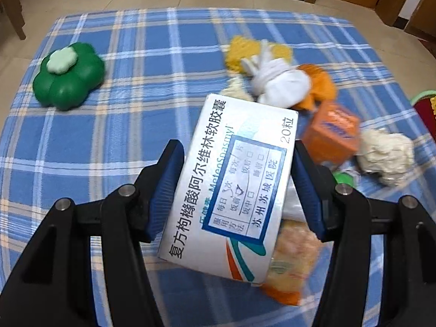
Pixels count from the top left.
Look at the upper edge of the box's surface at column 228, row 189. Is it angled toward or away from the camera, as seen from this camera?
away
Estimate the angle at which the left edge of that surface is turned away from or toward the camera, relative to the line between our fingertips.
toward by 3°
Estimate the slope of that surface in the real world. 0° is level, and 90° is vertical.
10°
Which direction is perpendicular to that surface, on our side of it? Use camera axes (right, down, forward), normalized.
x=-0.02, y=-0.26, z=-0.97
